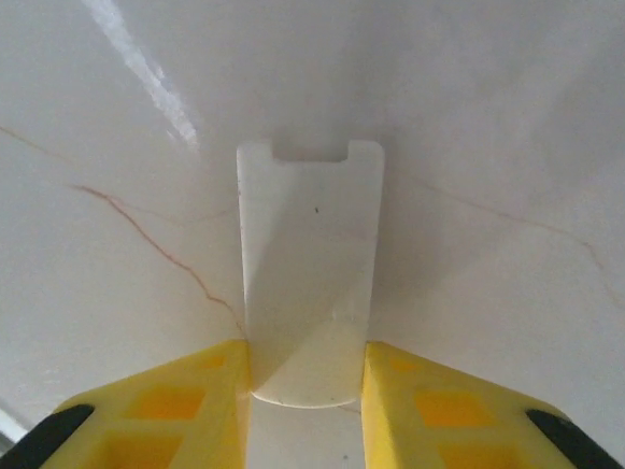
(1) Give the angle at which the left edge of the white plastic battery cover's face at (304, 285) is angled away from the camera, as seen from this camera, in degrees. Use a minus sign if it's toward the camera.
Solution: 0
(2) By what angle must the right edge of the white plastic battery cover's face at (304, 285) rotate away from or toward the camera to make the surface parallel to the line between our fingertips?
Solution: Turn it toward the camera by 1°
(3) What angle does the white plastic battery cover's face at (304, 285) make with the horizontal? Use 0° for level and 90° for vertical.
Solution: 4°
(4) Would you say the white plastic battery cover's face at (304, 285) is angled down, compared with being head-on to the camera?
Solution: Yep
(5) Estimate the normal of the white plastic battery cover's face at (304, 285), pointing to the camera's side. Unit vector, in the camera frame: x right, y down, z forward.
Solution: (0.02, 0.40, -0.91)
